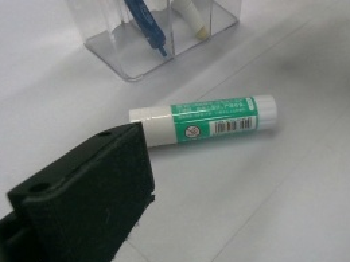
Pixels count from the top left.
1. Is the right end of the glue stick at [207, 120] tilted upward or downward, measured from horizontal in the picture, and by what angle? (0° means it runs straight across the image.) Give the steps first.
Ends: right [277, 111]; left [131, 130]
Result: Upward by 7 deg.
